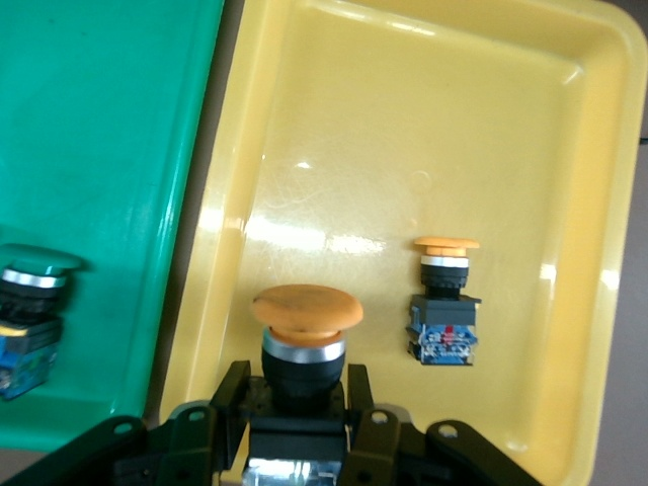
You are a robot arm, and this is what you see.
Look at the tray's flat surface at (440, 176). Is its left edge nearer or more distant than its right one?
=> nearer
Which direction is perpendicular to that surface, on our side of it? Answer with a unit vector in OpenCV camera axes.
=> x=0.10, y=-0.05, z=-0.99
